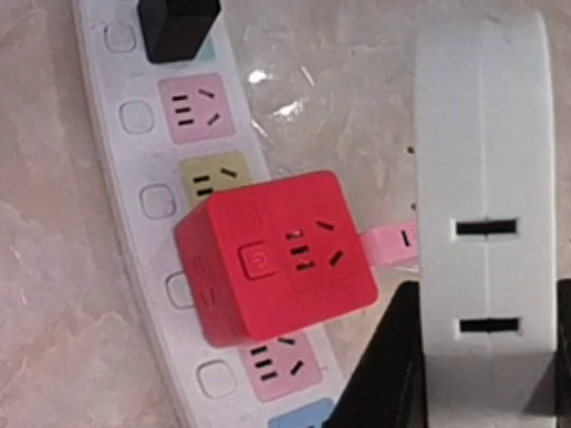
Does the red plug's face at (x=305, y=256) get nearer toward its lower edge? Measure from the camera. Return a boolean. true
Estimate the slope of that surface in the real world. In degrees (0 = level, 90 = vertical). 2 degrees
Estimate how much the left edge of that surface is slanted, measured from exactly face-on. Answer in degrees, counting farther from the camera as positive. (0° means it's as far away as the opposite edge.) -23
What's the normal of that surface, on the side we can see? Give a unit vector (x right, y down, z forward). (0.36, -0.25, -0.90)
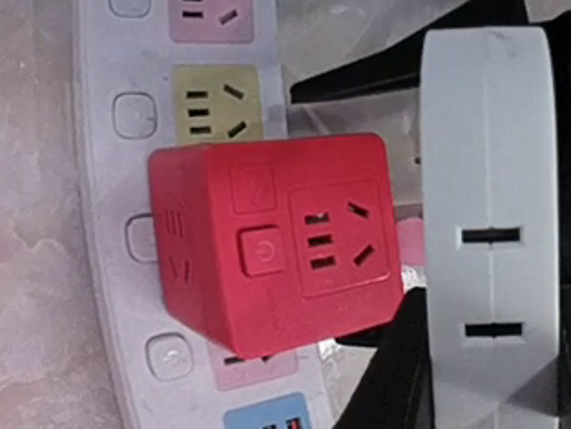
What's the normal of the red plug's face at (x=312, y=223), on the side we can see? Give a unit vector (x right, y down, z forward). (0.44, 0.02, -0.90)
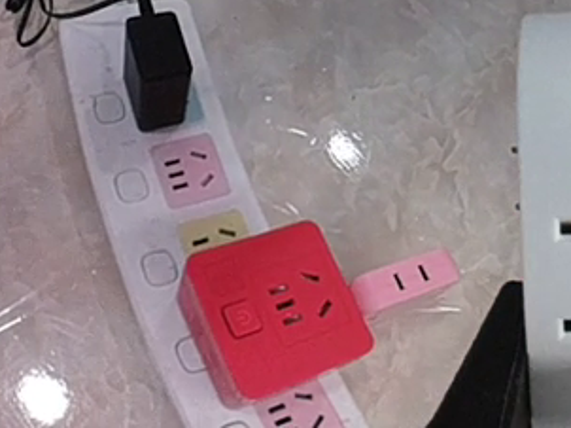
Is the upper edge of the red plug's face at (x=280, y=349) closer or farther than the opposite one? farther
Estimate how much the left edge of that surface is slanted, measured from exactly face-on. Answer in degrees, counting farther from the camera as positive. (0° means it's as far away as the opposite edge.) -11
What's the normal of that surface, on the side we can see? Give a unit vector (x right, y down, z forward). (0.20, -0.34, -0.92)
